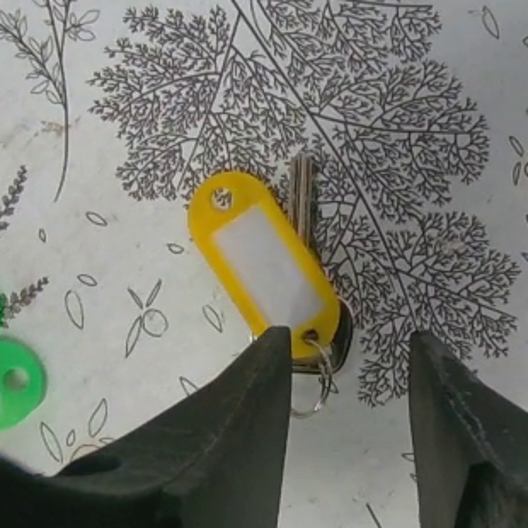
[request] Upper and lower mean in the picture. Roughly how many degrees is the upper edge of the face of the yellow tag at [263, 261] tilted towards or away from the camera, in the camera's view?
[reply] towards the camera by 1°
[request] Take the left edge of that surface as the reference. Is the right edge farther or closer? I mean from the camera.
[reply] closer
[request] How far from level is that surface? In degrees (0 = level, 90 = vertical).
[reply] 6°
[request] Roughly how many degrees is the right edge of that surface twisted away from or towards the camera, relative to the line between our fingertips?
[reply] towards the camera by 9°
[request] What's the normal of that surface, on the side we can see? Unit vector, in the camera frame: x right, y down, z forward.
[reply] x=-0.29, y=0.01, z=-0.96
